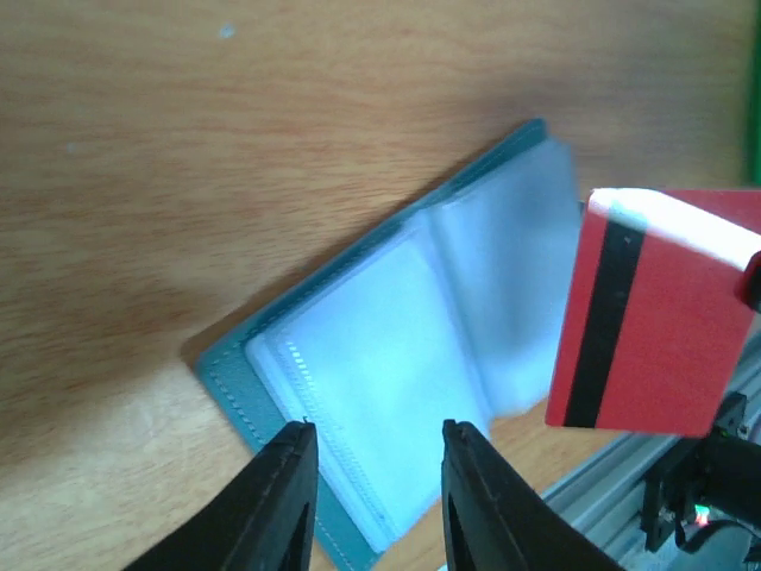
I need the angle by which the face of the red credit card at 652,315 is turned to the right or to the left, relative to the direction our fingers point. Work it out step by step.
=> Normal (right, down, forward): x=-0.06, y=0.39, z=-0.92
Fingers: x=0.01, y=-0.44, z=0.90
Result: to the left by 3°
